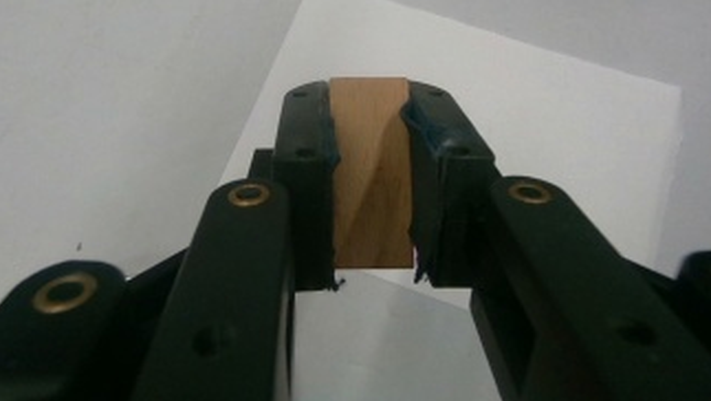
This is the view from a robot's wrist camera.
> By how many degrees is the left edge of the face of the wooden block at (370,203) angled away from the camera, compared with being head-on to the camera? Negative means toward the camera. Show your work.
Normal (right, down, forward): x=0.07, y=0.12, z=-0.99
Result: -6
